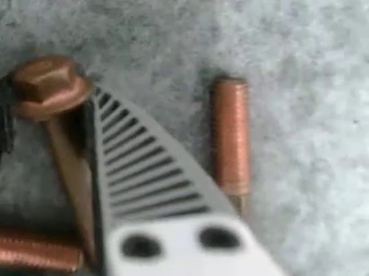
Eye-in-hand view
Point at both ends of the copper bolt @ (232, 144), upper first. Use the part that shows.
(230, 78) and (235, 215)

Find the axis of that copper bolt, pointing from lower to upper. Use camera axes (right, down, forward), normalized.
(-0.01, -0.95, -0.32)

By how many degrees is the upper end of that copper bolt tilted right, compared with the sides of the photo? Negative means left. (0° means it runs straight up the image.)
-2

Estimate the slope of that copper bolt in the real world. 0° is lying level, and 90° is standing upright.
3°

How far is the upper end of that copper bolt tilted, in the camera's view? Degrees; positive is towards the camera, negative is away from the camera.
20

